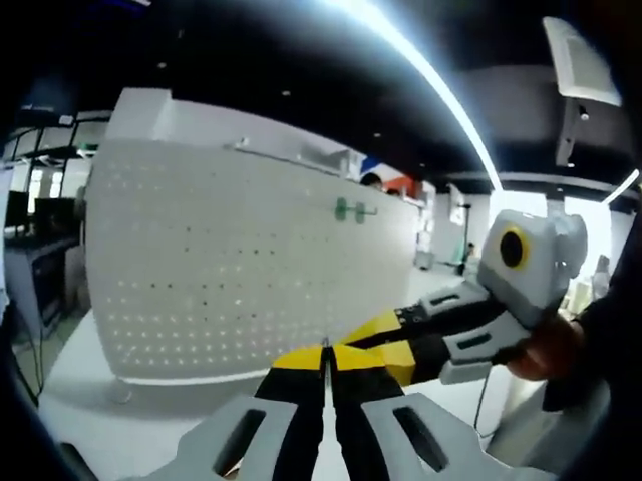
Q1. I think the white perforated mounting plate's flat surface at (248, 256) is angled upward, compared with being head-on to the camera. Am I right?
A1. Nope

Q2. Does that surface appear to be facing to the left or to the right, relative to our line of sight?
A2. To the right

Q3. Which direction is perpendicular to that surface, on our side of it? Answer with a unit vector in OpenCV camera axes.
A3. [0.58, 0.11, -0.81]

